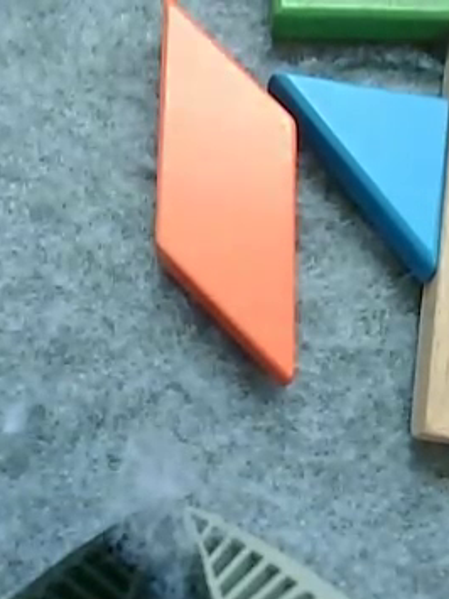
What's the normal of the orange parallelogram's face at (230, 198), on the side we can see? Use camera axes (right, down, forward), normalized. x=0.04, y=-0.28, z=-0.96
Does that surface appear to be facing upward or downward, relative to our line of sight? Upward.
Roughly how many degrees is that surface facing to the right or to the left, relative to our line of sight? 3 deg to the right.
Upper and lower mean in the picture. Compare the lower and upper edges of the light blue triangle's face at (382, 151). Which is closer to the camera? The lower edge.
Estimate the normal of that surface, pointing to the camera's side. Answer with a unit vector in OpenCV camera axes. x=0.06, y=-0.29, z=-0.96
